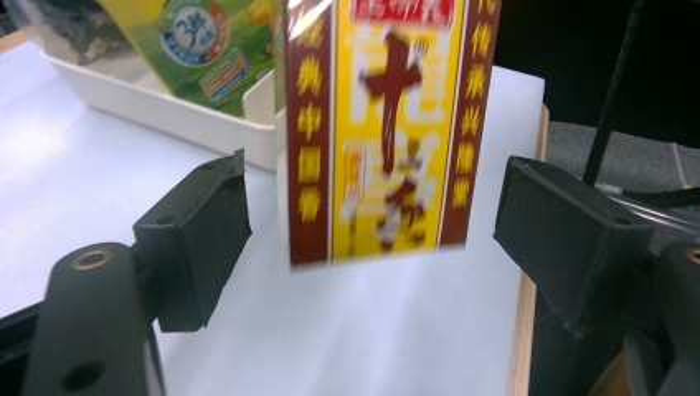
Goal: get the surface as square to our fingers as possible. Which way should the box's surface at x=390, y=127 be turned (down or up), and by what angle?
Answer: turn it down by 1°
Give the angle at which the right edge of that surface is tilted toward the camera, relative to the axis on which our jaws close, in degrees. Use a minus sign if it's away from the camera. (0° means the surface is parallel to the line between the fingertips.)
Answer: -14
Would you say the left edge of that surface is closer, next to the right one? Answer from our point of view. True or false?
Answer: true
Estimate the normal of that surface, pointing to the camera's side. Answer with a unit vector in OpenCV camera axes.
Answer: (0.23, 0.27, -0.93)
